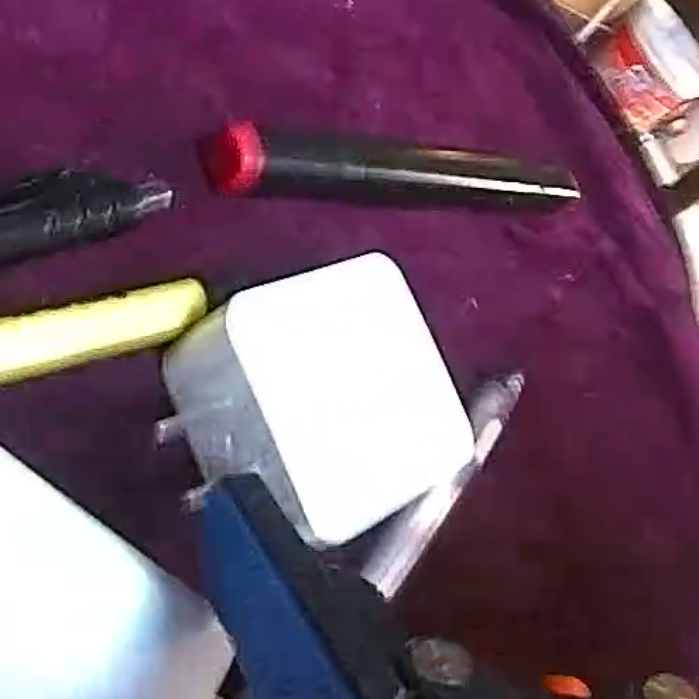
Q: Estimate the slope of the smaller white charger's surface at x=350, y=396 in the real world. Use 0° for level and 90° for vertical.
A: 3 degrees.
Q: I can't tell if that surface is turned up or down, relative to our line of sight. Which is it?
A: Up.
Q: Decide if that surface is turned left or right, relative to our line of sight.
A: Right.
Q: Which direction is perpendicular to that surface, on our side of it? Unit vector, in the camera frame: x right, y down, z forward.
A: (0.63, -0.40, -0.67)
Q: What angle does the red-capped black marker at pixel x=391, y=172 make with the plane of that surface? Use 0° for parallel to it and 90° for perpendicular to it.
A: 1 degree.
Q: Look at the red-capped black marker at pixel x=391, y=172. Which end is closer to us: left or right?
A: The left end.
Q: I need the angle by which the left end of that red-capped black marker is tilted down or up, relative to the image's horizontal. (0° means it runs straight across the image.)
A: 5 degrees up.
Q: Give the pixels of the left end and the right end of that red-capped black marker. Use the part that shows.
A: x=200, y=157 and x=580, y=191
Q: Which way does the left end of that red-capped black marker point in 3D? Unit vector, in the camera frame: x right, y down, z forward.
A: (-0.70, 0.06, -0.71)
